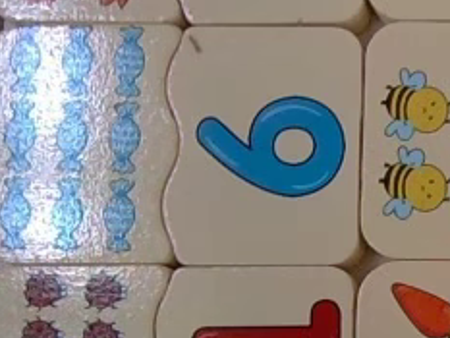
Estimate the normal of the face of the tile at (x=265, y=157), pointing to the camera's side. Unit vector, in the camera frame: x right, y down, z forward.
(-0.44, -0.27, -0.86)
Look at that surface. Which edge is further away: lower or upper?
upper
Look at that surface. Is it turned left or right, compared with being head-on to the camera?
left
